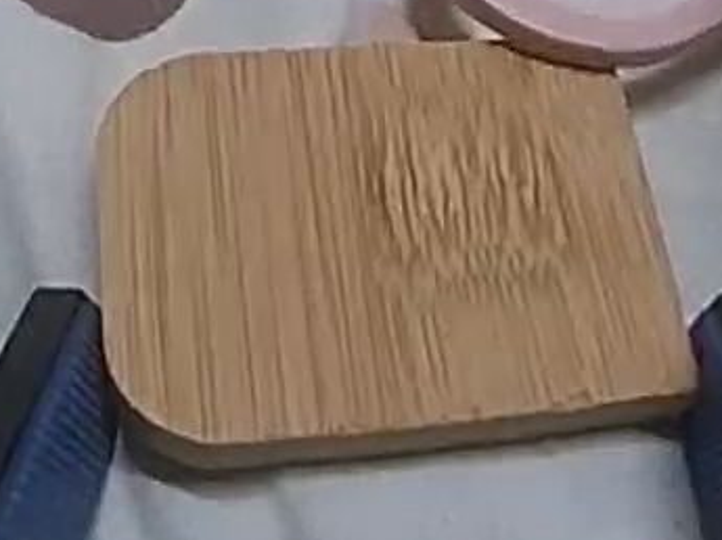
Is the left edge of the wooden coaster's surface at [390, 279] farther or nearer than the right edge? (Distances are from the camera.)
nearer
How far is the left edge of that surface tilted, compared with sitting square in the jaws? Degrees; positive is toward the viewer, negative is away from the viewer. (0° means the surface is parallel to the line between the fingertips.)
6
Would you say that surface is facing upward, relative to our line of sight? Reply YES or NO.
YES
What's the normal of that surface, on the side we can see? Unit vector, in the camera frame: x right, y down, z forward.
[0.11, -0.46, -0.88]
